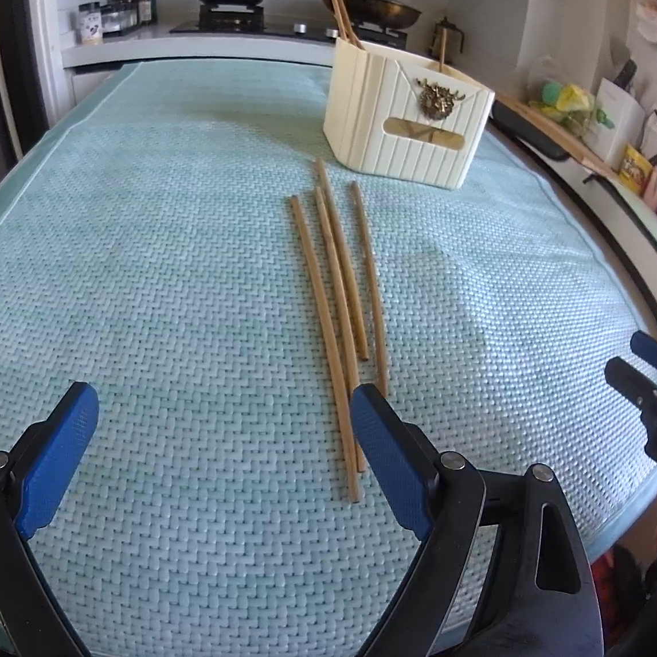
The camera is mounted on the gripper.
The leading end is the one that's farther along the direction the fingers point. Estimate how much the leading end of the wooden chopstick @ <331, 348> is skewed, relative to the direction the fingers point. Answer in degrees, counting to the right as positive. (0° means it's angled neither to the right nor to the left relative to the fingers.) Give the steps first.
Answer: Ends: upper <294, 195>; lower <355, 502>
Axis, lower to upper (right, down, forward): [-0.18, -0.80, 0.57]
Fingers: [-0.29, -0.36, 0.89]
Result: 1
